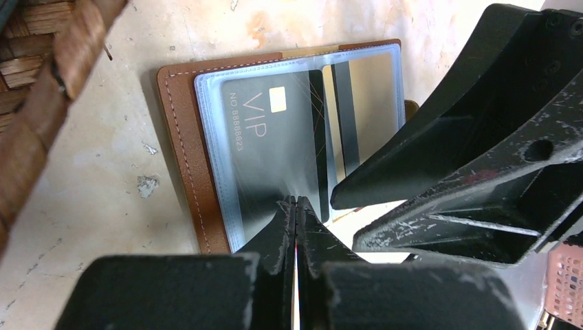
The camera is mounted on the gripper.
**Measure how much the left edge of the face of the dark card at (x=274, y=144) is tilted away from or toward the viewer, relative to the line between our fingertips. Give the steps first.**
Normal (right, down, forward): x=0.58, y=0.16, z=-0.80
Line between the fingertips: x=1.00, y=0.00, z=-0.02
Result: toward the viewer by 37 degrees

